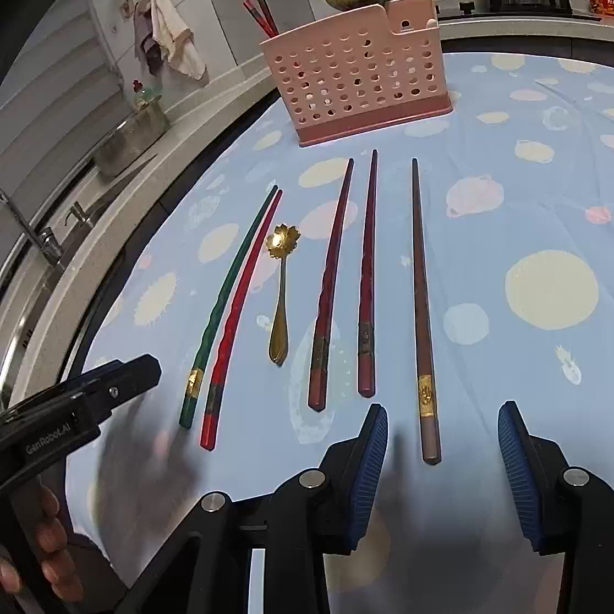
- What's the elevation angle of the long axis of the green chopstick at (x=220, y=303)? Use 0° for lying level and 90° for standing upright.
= 0°
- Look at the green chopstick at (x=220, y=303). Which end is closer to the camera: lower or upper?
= Lower
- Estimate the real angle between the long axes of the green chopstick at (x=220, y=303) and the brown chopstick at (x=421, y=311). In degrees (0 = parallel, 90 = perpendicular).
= 3°
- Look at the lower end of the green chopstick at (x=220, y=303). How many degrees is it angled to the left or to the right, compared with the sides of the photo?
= 21° left
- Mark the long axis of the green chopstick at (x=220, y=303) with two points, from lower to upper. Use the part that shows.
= (x=183, y=428) and (x=277, y=185)
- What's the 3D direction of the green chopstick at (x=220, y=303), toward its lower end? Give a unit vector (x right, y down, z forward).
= (-0.20, 0.80, -0.56)
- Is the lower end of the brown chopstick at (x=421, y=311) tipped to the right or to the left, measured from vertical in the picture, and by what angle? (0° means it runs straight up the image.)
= 3° right
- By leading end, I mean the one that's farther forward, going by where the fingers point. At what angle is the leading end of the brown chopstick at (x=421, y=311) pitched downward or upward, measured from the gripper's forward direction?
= 42° up
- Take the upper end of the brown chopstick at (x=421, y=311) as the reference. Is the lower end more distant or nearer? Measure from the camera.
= Nearer
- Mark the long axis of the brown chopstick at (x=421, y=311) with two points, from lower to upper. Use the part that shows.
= (x=431, y=464) and (x=414, y=158)
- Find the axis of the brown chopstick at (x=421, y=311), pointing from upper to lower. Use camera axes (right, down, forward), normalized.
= (-0.15, 0.79, -0.59)
